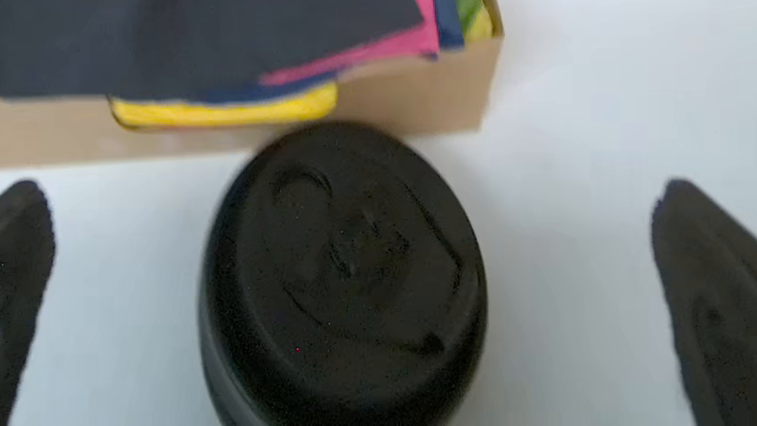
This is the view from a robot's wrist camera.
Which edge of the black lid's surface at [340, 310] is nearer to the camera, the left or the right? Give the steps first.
Normal (right, down, forward): (0.17, -0.45, -0.88)
Result: The left edge
